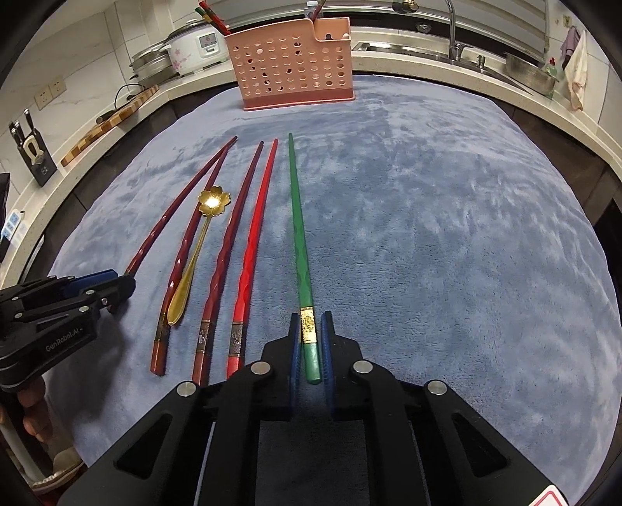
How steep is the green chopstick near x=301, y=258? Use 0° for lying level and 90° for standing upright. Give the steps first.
Ends: lower x=314, y=384; upper x=290, y=133
Axis, upper to lower (right, down, forward): x=0.10, y=0.79, z=-0.61
Up: x=-0.14, y=-0.58, z=-0.80
Result: 1°.
